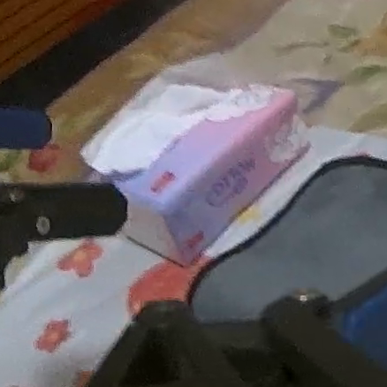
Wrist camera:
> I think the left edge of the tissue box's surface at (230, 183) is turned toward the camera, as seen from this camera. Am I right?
Yes
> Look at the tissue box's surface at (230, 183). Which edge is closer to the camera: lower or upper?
Upper
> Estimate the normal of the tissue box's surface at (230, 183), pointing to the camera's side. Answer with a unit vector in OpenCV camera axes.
x=0.61, y=0.22, z=-0.76
